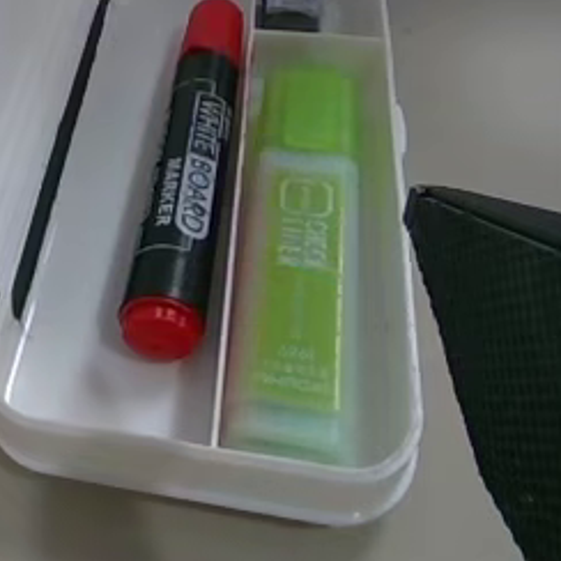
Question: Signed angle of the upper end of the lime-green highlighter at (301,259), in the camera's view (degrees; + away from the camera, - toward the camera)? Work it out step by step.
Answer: Ends: upper (315,68); lower (285,456)
Axis, lower to upper (right, down, forward): (0.09, -0.80, 0.59)
Result: 39

